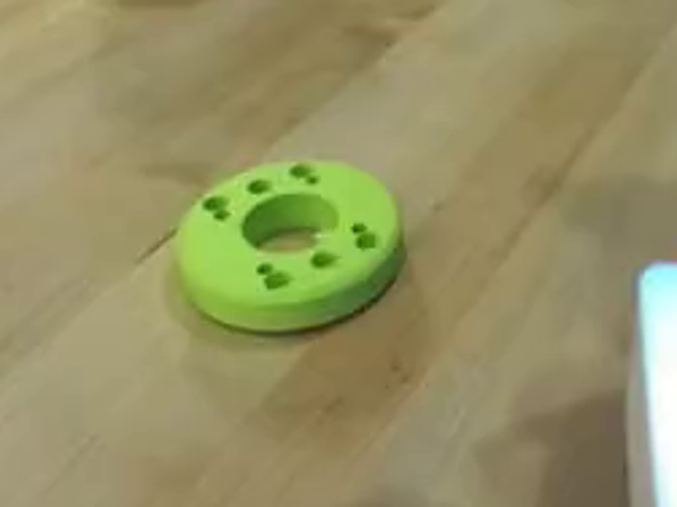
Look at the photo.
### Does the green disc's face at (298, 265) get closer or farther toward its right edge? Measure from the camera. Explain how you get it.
Normal (right, down, forward): x=-0.11, y=-0.74, z=-0.66
Result: closer

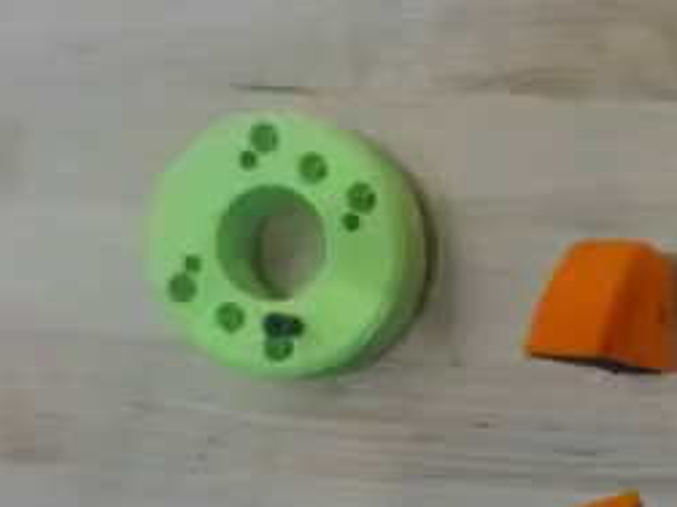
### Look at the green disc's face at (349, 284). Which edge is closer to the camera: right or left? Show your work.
Normal (right, down, forward): x=-0.50, y=-0.14, z=-0.86
Result: right

